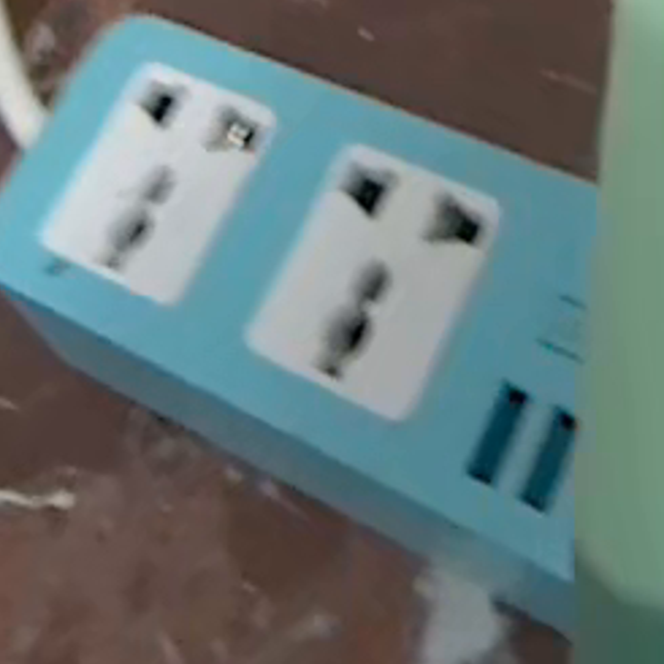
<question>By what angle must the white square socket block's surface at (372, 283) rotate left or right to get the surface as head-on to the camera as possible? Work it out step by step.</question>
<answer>Normal (right, down, forward): x=-0.41, y=-0.42, z=-0.81
Result: Turn it right by 26 deg</answer>
